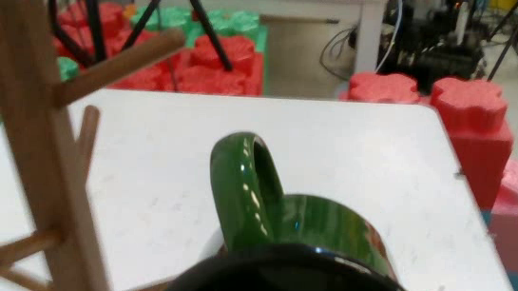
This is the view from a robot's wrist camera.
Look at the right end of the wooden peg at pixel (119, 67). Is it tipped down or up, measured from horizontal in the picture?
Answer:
up
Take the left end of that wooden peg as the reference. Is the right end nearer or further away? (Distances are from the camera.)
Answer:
nearer
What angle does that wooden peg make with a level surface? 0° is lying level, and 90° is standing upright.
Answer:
28°
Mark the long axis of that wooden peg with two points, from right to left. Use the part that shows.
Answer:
(184, 36) and (51, 100)
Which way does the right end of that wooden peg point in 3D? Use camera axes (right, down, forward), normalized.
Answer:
[0.87, -0.35, -0.34]
